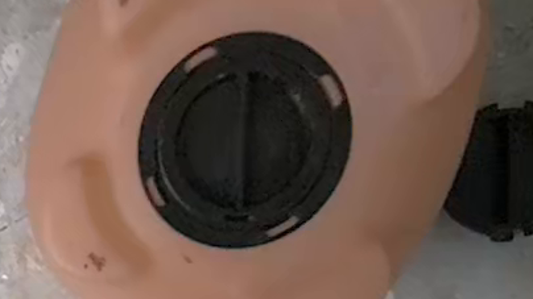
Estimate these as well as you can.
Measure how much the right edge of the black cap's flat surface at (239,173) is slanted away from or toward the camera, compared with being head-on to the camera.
away by 1°
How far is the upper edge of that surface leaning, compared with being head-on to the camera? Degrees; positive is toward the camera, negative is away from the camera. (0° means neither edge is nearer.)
-8
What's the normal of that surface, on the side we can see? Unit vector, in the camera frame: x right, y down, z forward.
(0.05, -0.16, -0.99)
